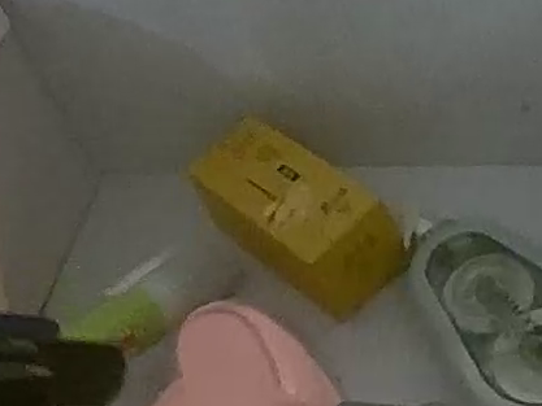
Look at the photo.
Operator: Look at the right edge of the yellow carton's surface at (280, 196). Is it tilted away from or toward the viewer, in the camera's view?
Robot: Toward the viewer
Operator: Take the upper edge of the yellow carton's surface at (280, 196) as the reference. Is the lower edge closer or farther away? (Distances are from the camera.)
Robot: Closer
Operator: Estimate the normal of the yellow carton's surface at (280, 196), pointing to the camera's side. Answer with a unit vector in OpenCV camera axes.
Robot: (-0.38, -0.60, -0.71)
